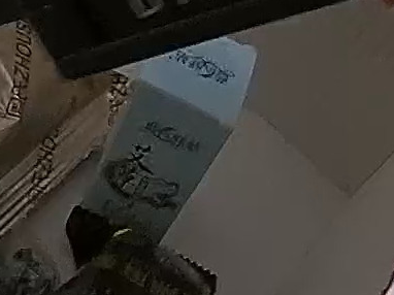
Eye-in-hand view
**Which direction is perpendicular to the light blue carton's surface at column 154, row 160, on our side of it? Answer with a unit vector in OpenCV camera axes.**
[-0.20, 0.68, -0.71]

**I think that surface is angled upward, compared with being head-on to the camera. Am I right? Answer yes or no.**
no

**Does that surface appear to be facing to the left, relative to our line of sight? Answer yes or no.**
yes

